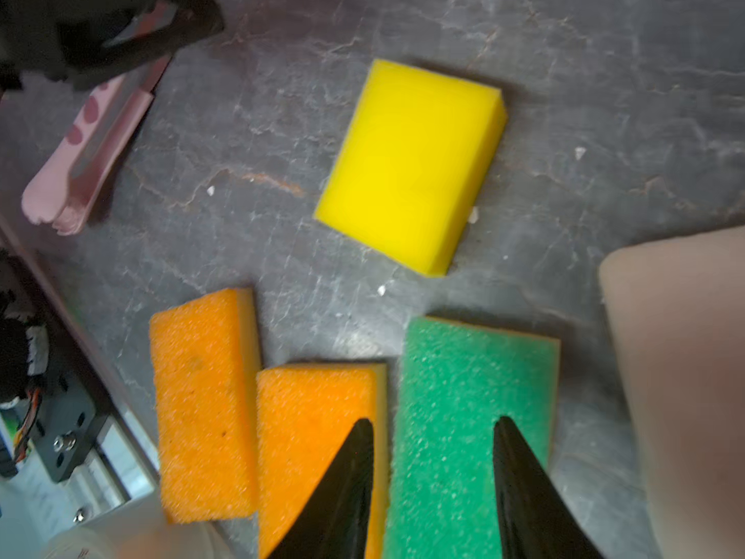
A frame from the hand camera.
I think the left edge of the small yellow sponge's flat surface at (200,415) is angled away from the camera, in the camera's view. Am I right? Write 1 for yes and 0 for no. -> 1
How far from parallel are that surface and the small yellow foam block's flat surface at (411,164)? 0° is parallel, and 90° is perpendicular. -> 1 degree
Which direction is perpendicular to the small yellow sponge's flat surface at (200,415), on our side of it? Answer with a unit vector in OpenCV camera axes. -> x=-0.47, y=-0.03, z=-0.88
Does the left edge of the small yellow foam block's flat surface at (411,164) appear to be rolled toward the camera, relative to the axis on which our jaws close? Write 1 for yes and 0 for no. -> 0
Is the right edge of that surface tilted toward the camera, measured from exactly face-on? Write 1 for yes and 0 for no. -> 1
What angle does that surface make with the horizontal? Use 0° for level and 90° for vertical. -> 0 degrees
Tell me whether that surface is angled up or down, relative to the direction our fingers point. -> up
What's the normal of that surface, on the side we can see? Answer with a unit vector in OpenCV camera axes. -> x=-0.48, y=-0.02, z=-0.88
